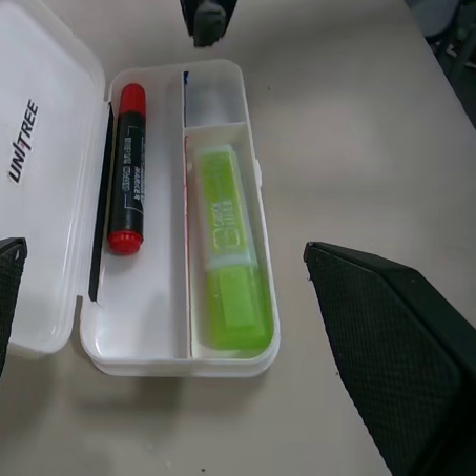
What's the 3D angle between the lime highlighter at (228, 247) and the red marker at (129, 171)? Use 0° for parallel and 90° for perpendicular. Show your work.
Ends: upper (212, 147); lower (244, 351)
Axis, lower to upper (right, down, forward): x=-0.14, y=-0.83, z=0.53
Other ends: upper (133, 83); lower (125, 255)
Other axis, lower to upper: x=-0.10, y=-0.85, z=0.51
Result: 3 deg.

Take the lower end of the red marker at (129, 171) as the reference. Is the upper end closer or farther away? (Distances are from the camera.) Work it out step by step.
Ends: upper (133, 83); lower (125, 255)
Axis, lower to upper (right, down, forward): x=-0.10, y=-0.85, z=0.51
Result: Farther away.

